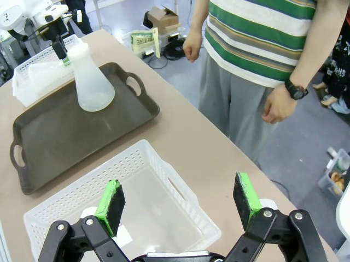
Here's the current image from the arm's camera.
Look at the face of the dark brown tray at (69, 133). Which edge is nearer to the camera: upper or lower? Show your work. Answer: Normal (right, down, forward): [-0.04, -0.57, -0.82]
Result: the lower edge
